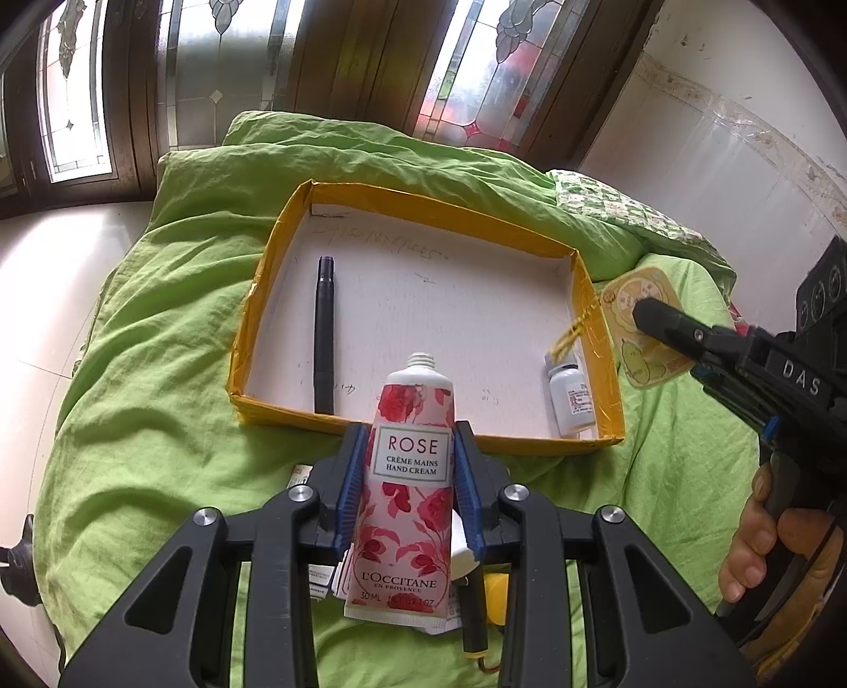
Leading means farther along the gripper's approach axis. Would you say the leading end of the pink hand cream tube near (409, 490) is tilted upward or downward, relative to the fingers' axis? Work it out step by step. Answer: Ends: upper (420, 355); lower (397, 623)
Axis, lower to upper (right, down, forward): x=0.06, y=-0.90, z=0.44
Fingers: x=-0.06, y=-0.25, z=0.97
Result: upward
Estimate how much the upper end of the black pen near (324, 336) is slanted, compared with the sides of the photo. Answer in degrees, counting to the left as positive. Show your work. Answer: Ends: upper (327, 256); lower (324, 415)
Result: -1
